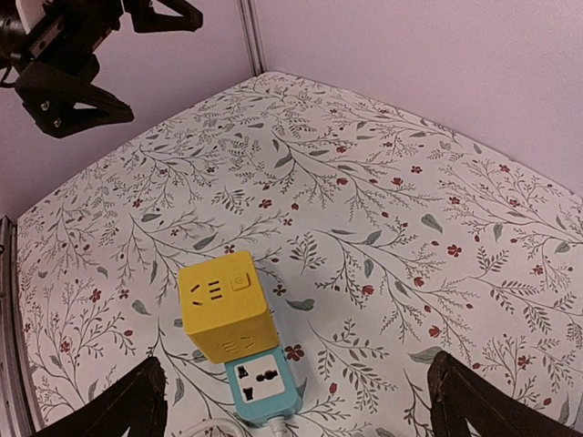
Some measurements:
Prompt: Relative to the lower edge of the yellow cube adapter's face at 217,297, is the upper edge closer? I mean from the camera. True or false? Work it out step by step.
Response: Normal (right, down, forward): x=-0.11, y=-0.71, z=-0.70
Result: False

